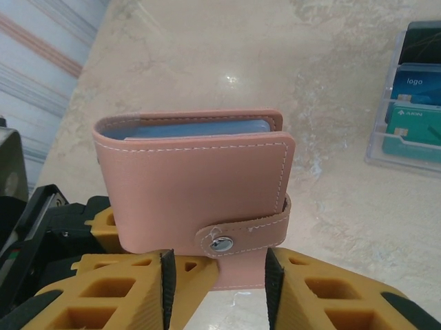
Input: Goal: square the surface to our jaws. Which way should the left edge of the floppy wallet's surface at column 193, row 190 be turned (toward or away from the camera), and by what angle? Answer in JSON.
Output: {"turn": "away", "degrees": 3}
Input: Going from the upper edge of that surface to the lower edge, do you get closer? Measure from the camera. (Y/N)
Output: N
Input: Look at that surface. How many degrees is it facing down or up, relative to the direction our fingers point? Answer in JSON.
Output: {"direction": "down", "degrees": 9}
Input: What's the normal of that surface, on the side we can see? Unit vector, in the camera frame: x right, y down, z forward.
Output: x=0.04, y=0.59, z=-0.81
